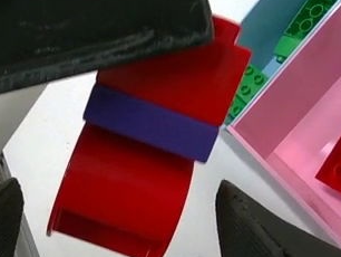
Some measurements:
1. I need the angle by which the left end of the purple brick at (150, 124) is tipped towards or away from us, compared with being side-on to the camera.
5° towards us
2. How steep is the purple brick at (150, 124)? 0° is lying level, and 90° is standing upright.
53°
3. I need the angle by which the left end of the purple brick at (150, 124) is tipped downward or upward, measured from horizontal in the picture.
21° upward
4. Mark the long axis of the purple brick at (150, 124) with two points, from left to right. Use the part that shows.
(88, 101) and (212, 148)
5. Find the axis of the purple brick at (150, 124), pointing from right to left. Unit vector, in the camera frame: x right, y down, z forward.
[-0.93, -0.36, -0.13]
